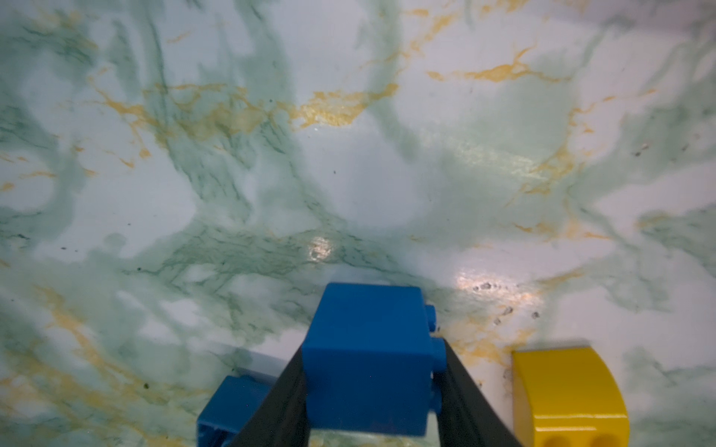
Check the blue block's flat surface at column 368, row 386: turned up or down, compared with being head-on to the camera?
down
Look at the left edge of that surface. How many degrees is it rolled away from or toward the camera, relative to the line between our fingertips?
away by 4°
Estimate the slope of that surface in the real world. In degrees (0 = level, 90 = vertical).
4°
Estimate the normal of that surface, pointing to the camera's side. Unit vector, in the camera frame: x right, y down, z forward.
[-0.11, 0.26, -0.96]
